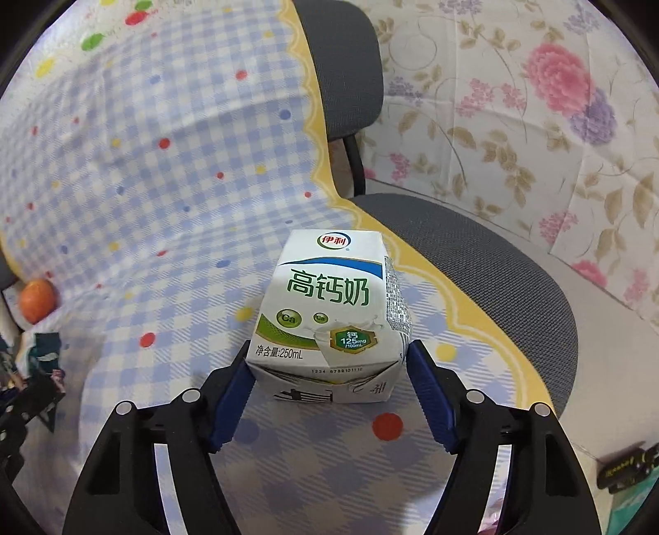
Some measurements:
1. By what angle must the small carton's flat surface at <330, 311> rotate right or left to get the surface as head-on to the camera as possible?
Turn it 1 deg left.
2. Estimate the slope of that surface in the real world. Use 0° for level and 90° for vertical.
5 deg.
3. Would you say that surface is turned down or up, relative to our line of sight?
Up.
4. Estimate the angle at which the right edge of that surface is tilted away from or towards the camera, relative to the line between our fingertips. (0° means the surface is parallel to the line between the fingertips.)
1 deg away from the camera.
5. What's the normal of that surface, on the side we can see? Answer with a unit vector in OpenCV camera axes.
(0.01, -0.77, -0.63)
